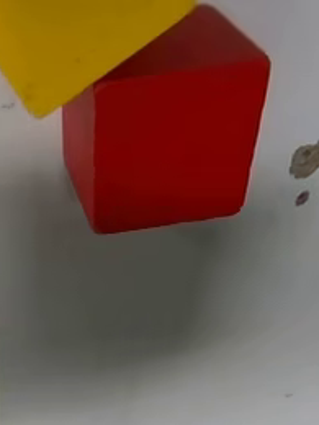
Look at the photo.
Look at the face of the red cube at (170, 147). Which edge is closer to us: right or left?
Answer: left
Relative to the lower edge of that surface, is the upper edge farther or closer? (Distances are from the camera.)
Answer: closer
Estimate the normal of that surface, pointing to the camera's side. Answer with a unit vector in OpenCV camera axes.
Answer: x=0.31, y=0.53, z=-0.79
